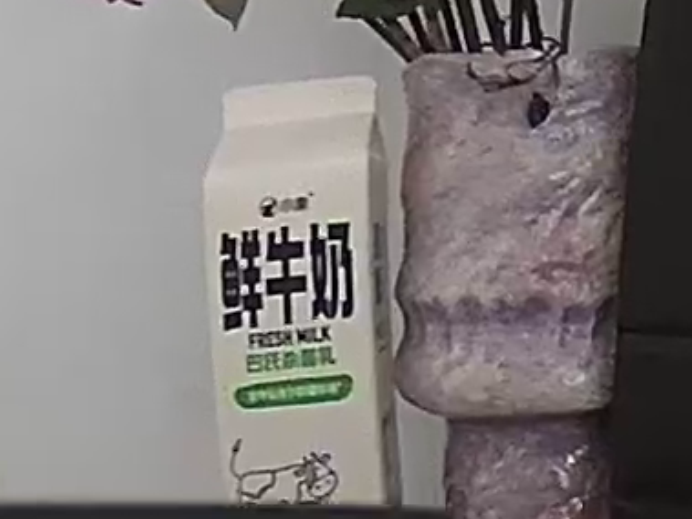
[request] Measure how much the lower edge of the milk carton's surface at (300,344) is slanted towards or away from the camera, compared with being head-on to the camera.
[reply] 5° away
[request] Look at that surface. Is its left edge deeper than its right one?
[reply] yes
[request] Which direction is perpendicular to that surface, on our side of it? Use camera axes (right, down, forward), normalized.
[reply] (-0.12, 0.03, -0.99)
